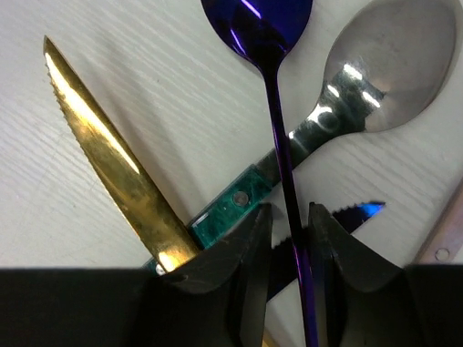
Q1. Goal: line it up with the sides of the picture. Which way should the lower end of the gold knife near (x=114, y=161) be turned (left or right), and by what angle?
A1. turn it left by 33°

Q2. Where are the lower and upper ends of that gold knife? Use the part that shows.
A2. (x=181, y=265) and (x=37, y=40)

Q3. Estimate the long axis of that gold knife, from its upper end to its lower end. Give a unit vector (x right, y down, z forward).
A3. x=0.51, y=0.86, z=0.09

